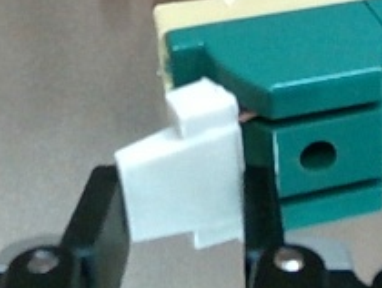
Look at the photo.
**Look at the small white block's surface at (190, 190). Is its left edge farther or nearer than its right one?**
Nearer.

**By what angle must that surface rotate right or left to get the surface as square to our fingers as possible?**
Turn it 14° left.

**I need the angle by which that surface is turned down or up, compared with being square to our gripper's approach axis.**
7° down.

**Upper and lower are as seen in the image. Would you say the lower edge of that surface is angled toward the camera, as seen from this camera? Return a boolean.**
False

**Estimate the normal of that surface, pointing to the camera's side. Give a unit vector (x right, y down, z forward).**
x=0.20, y=0.47, z=-0.86

